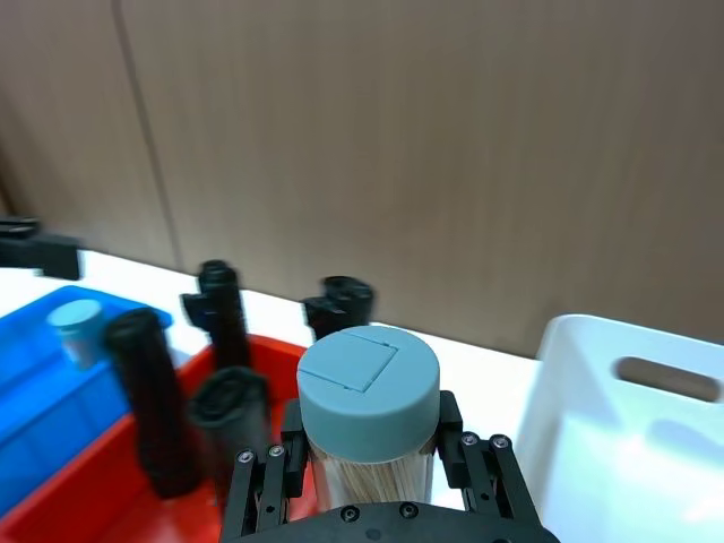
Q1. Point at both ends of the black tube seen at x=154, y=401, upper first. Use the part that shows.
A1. x=131, y=311 and x=178, y=496

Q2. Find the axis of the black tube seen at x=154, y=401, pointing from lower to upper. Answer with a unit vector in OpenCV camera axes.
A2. (0.00, -0.91, -0.42)

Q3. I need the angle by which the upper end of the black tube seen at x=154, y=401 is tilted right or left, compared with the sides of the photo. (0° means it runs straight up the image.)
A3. 14 degrees left

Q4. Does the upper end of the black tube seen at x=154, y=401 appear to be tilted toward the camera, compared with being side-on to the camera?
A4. Yes

